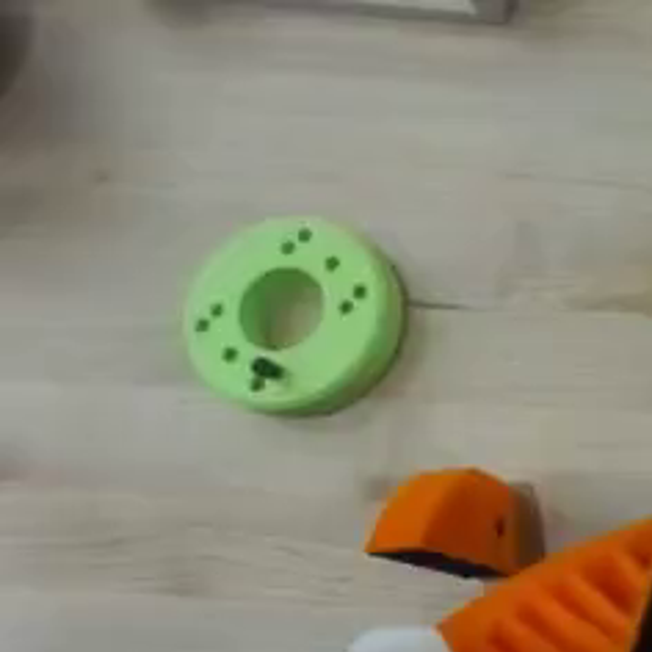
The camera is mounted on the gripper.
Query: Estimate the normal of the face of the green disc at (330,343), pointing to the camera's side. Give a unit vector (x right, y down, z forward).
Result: [-0.49, -0.33, -0.81]
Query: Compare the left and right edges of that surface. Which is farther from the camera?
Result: The left edge
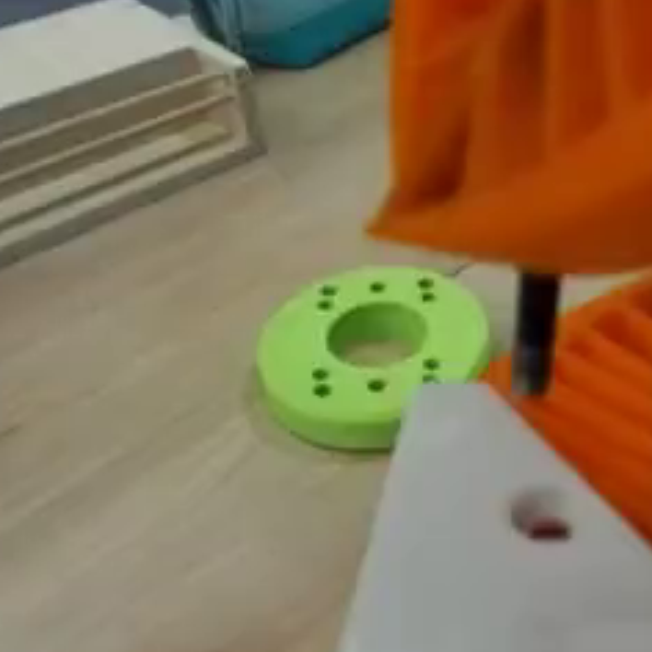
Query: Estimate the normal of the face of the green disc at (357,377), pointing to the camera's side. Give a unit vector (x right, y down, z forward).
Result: [-0.14, -0.75, -0.65]
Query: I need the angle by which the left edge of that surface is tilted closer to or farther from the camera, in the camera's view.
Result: Farther from the camera by 11°
